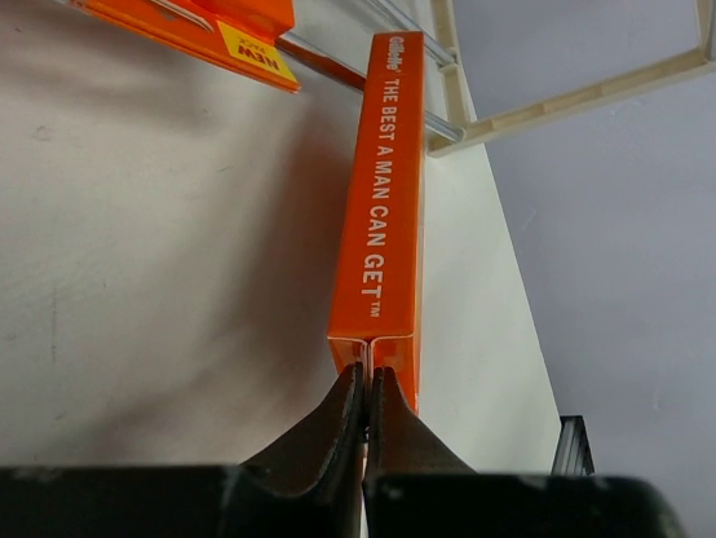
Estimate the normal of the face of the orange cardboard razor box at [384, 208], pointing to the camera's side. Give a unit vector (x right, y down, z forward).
(-0.02, -0.65, -0.76)

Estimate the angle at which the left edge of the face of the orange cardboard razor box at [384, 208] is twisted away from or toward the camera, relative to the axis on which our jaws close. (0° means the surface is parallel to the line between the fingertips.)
toward the camera by 2 deg

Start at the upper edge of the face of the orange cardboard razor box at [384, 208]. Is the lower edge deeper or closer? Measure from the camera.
closer

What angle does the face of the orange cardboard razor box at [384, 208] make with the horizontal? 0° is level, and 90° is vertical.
58 deg

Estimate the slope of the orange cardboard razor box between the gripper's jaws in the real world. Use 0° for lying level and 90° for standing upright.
8 deg

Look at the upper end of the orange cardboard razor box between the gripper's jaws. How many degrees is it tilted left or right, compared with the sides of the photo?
right by 5 deg

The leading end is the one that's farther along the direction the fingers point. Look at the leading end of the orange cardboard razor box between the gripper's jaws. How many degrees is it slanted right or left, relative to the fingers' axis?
right by 2 deg

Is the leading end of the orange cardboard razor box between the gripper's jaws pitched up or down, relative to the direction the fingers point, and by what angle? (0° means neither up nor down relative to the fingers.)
up by 5 deg

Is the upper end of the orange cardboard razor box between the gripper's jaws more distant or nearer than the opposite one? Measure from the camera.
more distant

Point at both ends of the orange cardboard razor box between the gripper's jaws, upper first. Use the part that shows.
[399, 31] and [367, 408]

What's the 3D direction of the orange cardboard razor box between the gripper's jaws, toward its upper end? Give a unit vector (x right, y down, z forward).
(0.09, -0.77, 0.63)

